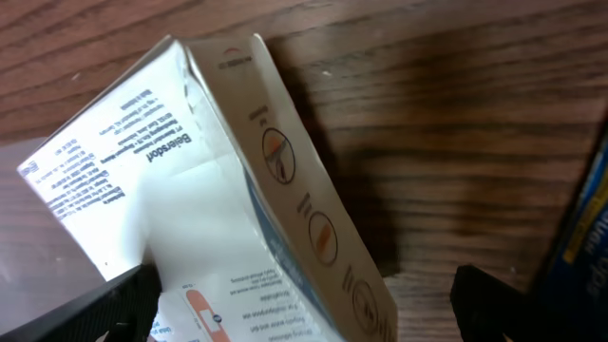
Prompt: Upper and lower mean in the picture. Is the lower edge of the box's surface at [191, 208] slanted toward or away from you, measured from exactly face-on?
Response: away from me

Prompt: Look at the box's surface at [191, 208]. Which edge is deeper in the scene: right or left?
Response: the left edge

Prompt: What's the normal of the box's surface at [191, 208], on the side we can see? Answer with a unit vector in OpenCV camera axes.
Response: (-0.28, 0.33, -0.90)

